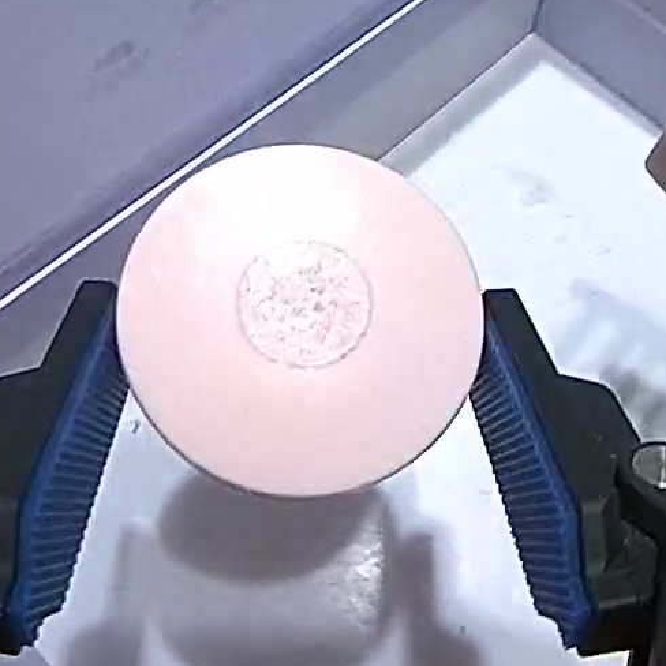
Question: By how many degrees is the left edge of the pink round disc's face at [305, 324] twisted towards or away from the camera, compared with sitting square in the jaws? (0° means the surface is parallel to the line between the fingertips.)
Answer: towards by 2 deg

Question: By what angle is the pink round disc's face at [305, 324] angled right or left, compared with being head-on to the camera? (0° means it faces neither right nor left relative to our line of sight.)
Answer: right by 4 deg

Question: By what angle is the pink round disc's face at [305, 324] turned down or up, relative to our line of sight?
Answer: up by 13 deg

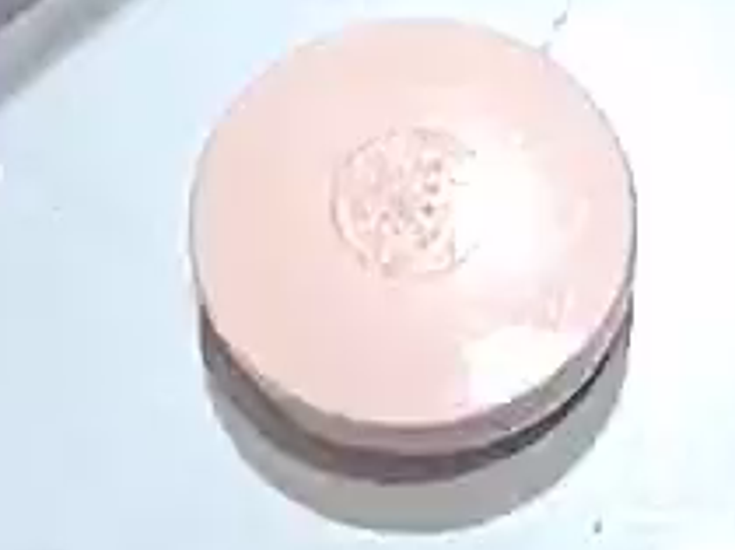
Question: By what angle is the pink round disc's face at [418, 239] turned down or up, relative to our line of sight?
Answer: up by 17 deg

